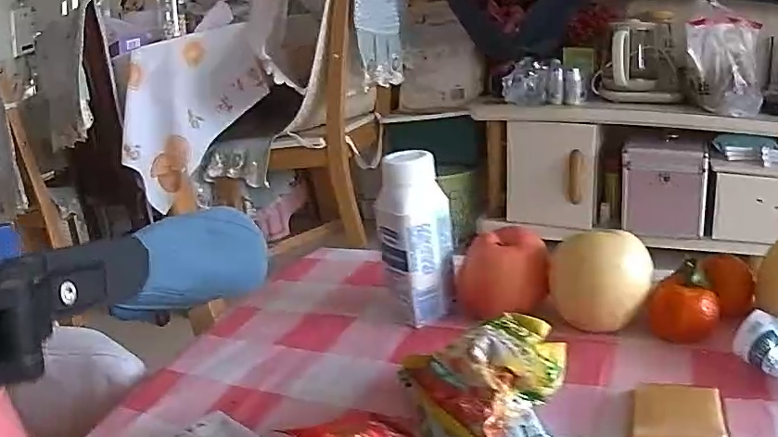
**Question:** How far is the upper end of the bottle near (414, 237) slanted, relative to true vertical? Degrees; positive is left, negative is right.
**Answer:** 1

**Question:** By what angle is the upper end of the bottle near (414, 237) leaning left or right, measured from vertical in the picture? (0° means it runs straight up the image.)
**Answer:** 9 deg left

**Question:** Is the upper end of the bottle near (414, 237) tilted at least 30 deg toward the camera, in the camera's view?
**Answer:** nope

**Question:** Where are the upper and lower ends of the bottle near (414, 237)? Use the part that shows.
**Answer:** (402, 150) and (429, 325)

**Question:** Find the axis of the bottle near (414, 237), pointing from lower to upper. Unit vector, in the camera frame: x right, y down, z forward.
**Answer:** [-0.17, -0.95, -0.26]

